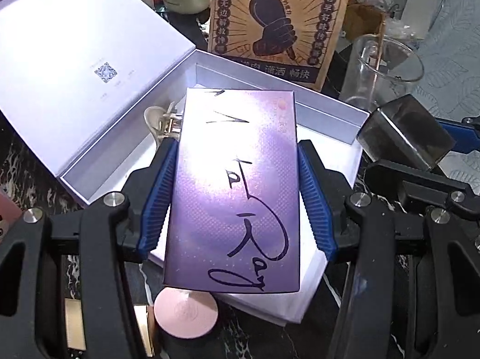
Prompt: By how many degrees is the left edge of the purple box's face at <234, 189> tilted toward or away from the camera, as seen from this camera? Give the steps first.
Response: Normal (right, down, forward): x=0.04, y=-0.24, z=-0.97
Result: toward by 1 degree

